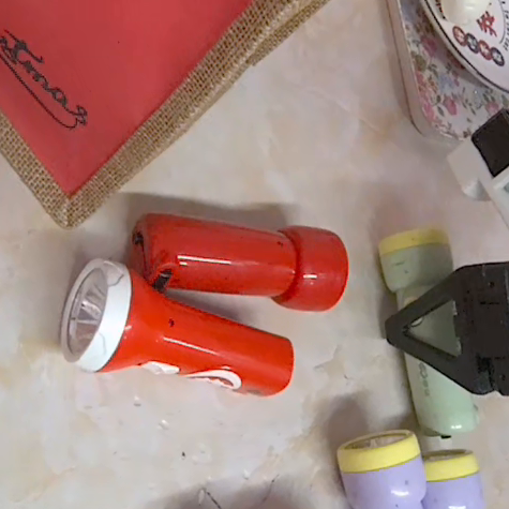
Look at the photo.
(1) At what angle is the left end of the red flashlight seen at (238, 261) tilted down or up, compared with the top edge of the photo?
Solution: 9 degrees up.
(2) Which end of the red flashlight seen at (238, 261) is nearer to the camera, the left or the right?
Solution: Left.
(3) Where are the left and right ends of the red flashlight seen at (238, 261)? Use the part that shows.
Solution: (130, 245) and (347, 278)
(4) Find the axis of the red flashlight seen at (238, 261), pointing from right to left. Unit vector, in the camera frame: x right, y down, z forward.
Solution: x=-0.83, y=-0.12, z=-0.54
